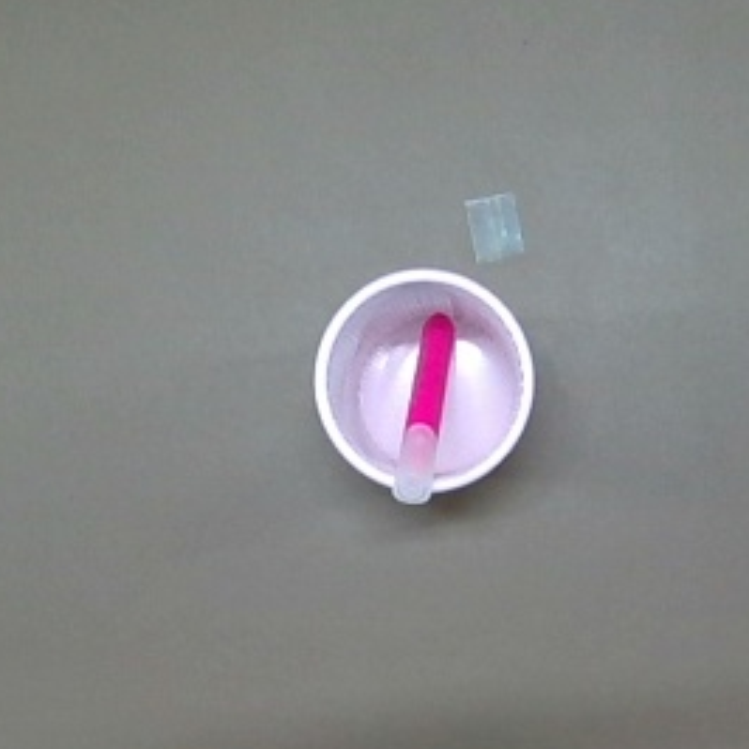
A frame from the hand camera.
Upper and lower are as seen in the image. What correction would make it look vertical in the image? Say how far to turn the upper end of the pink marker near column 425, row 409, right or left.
turn it left by 10 deg
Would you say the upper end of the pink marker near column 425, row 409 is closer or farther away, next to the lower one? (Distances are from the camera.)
farther away
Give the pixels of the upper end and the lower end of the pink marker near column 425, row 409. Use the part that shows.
column 442, row 313 and column 409, row 503
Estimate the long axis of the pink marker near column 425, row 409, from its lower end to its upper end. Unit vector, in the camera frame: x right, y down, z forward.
(0.15, -0.66, 0.74)
